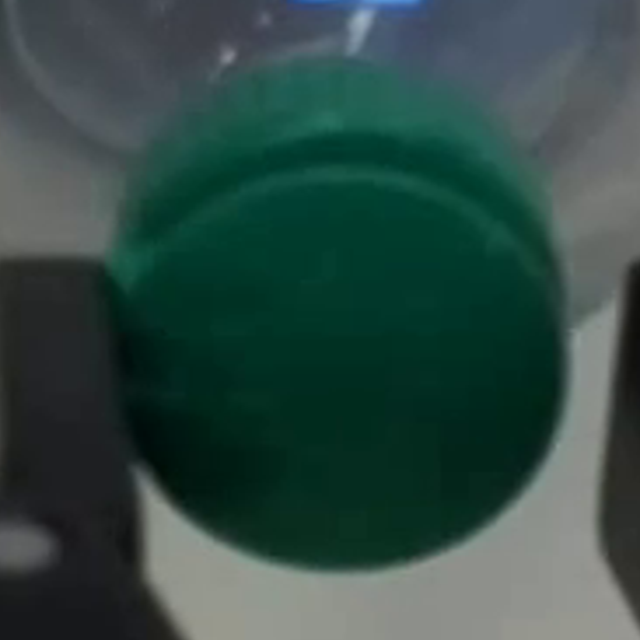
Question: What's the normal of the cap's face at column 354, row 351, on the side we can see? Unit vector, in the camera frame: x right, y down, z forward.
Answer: x=0.08, y=0.47, z=-0.88

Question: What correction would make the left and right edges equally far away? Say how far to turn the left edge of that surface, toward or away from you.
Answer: turn it away from me by 6°

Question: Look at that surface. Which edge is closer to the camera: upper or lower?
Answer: upper

